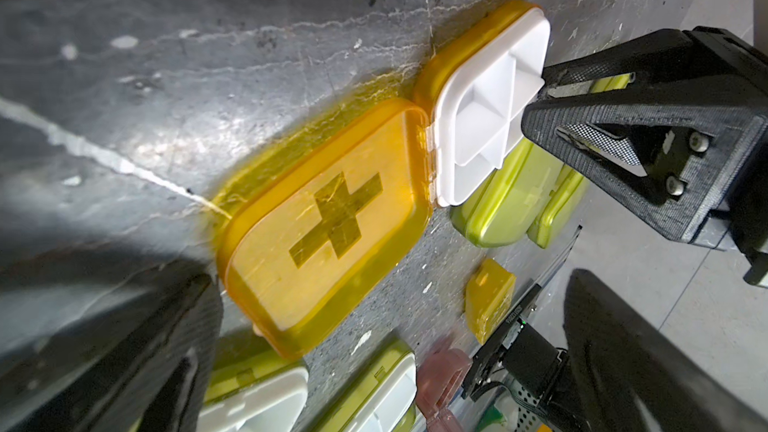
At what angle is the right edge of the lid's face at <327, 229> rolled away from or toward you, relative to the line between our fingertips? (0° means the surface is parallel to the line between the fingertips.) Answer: Away by 42°.
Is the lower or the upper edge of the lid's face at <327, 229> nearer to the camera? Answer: Upper.
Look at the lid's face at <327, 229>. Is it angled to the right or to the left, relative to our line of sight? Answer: Right.
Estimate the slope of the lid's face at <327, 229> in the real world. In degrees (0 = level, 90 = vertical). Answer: 2°.
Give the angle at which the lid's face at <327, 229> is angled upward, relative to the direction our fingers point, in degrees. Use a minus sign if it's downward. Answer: -6
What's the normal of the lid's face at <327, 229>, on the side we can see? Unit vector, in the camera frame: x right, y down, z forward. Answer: [0.67, 0.57, -0.48]
